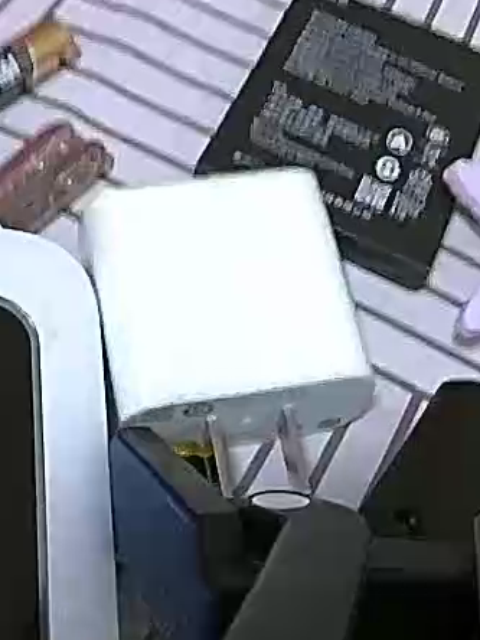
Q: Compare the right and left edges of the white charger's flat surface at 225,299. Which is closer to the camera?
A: Left
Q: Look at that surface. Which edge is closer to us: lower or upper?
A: Lower
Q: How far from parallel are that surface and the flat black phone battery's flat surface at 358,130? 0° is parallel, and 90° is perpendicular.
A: 1°
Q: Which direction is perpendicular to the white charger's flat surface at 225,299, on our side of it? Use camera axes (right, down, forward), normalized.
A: x=0.17, y=-0.45, z=-0.88
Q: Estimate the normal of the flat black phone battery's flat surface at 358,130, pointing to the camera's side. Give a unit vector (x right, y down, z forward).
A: x=0.17, y=-0.46, z=-0.87
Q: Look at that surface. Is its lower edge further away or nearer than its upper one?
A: Nearer
